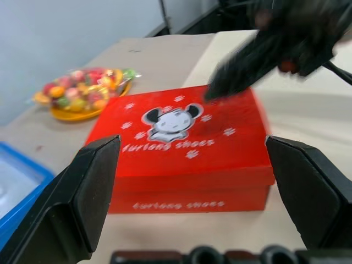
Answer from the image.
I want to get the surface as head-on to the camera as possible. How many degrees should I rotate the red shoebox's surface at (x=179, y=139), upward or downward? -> turn it 47° downward
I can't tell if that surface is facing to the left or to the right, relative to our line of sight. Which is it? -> to the left
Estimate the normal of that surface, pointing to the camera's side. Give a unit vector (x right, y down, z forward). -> (-0.22, -0.74, -0.64)
